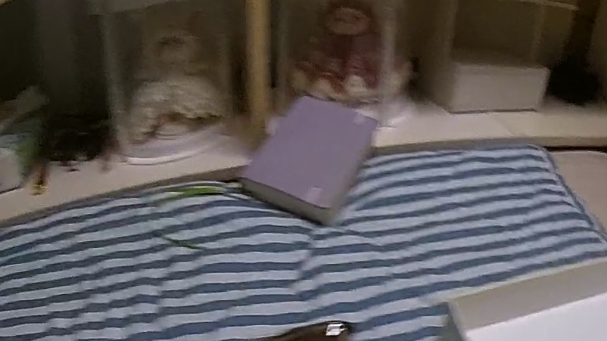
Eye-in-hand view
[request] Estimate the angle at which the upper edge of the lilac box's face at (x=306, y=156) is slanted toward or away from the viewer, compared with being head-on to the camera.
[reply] away by 41 degrees
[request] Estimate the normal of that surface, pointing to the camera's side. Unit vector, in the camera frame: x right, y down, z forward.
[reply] [-0.01, -0.64, -0.77]
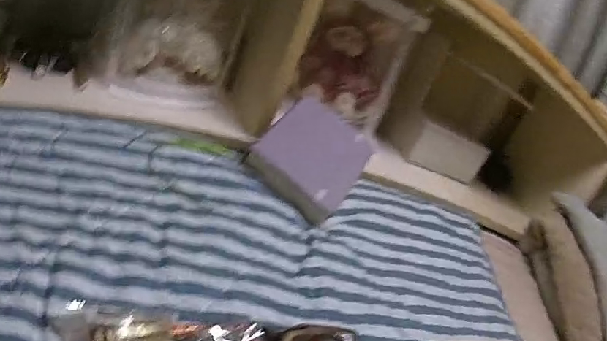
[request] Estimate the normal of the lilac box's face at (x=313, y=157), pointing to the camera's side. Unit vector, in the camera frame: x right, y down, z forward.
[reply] [0.47, -0.54, -0.69]
